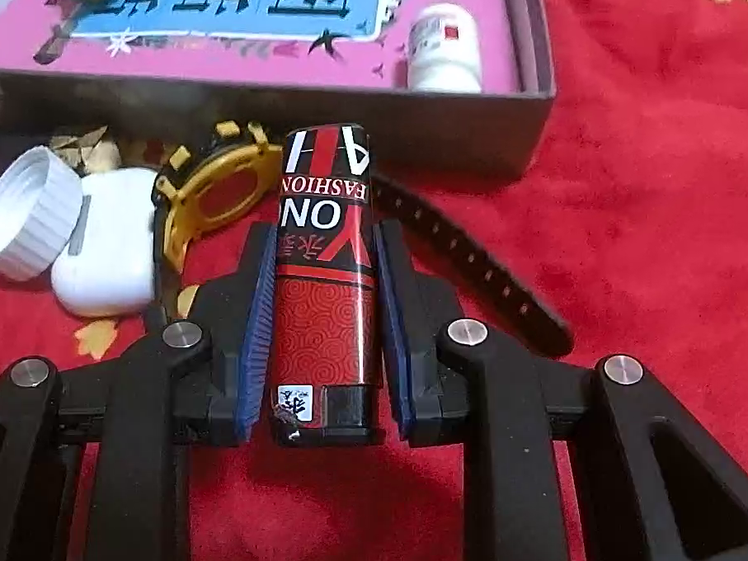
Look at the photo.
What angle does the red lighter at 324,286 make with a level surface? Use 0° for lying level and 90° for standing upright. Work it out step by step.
Ends: lower 319,445; upper 328,124
Axis, upper to lower (right, down, forward): [0.03, 0.91, -0.40]
Up: [0.01, -0.36, -0.93]
Result: 3 degrees.
